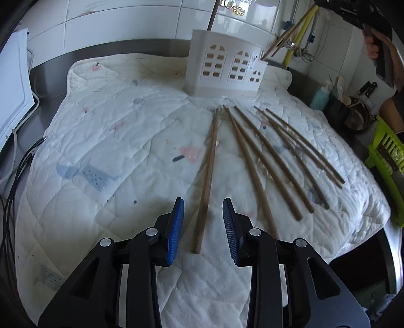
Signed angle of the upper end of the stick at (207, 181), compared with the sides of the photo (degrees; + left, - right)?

-9

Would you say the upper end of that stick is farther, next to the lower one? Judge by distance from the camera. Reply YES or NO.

YES

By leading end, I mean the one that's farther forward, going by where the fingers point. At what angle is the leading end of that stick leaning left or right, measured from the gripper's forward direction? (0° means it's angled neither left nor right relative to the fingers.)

right by 10°

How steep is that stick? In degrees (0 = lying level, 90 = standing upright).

1°

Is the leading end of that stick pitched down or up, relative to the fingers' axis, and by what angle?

up by 31°

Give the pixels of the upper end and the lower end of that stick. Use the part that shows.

(218, 109) and (195, 253)

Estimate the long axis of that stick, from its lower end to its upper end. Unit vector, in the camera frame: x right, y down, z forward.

[0.14, -0.72, 0.67]

